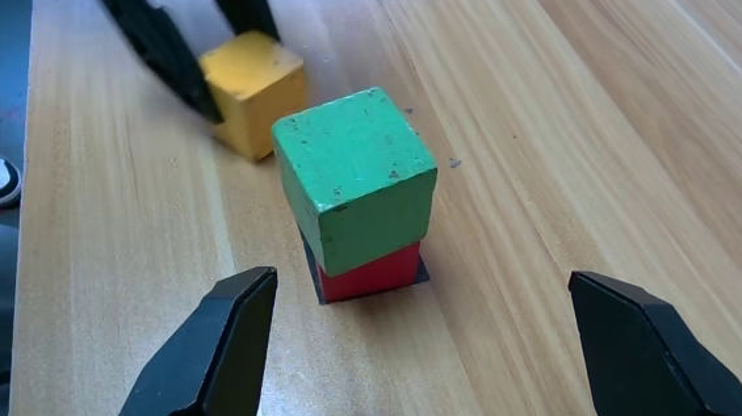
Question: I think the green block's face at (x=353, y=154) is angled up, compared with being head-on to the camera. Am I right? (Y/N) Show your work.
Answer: Normal (right, down, forward): [0.00, -0.60, -0.80]
Result: Y

